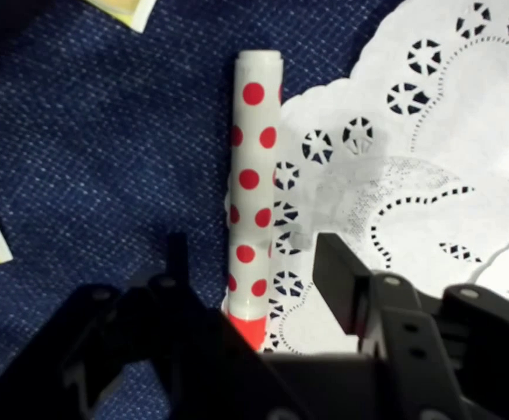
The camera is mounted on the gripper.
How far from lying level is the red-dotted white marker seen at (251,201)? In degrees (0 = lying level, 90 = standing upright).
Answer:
0 degrees.
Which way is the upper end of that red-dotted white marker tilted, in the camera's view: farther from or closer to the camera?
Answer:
Closer to the camera.
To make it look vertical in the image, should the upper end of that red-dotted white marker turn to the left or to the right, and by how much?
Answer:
Turn it to the left by 3 degrees.
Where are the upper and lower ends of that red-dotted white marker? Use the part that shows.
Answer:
(259,50) and (244,348)
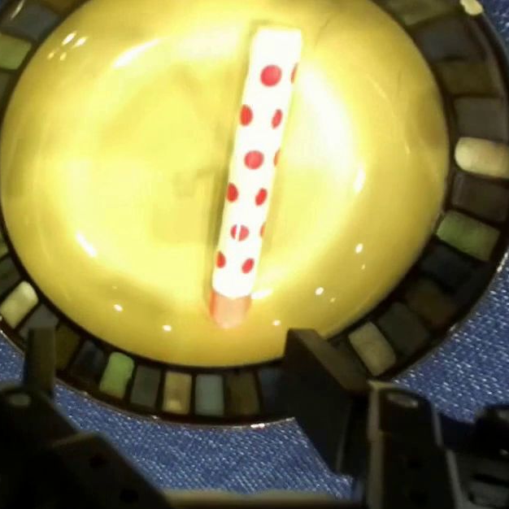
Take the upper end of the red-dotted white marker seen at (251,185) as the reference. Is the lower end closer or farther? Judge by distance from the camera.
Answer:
Farther.
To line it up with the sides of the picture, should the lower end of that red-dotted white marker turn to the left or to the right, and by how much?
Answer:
Turn it to the right by 10 degrees.
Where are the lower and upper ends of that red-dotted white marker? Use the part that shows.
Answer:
(226,327) and (279,28)
